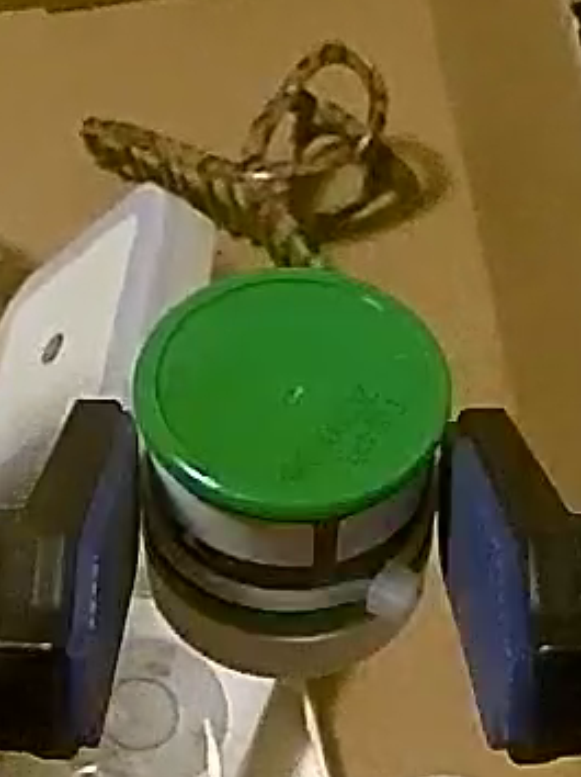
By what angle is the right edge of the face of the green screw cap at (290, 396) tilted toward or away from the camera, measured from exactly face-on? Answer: 0°
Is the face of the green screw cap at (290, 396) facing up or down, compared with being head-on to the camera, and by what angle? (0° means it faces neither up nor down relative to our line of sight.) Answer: Up by 38°
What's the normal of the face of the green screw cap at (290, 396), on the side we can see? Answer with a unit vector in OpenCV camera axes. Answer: (0.01, -0.63, -0.78)
